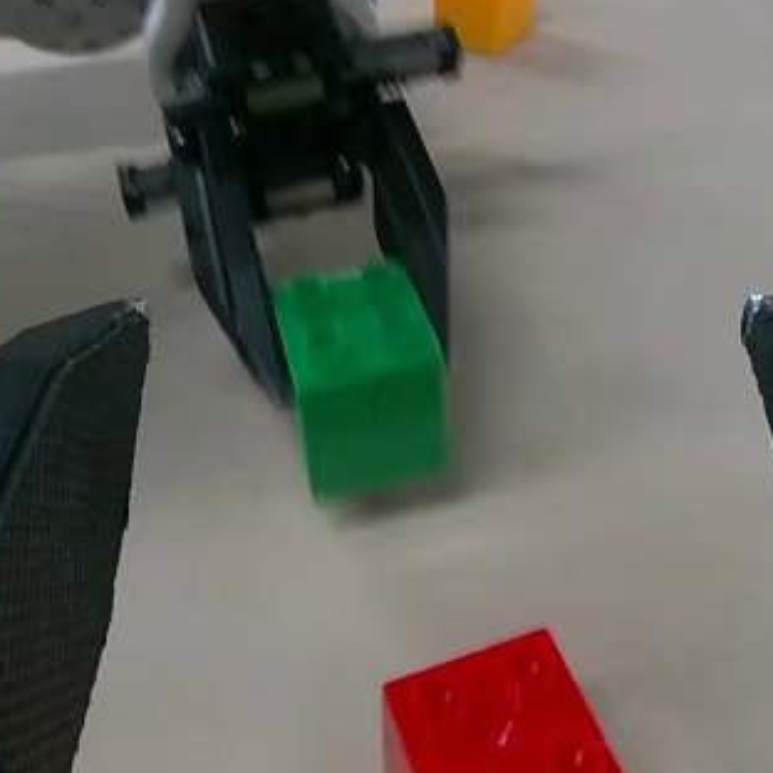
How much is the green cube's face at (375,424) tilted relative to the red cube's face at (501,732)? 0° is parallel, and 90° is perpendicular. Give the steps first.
Normal (right, down, forward): x=0.27, y=0.63, z=-0.73
Other normal: x=-0.07, y=-0.66, z=-0.75
Result: 84°.

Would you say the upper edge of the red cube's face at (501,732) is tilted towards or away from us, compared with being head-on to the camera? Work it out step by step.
Normal (right, down, forward): x=-0.07, y=-0.66, z=-0.75
Result: Away.

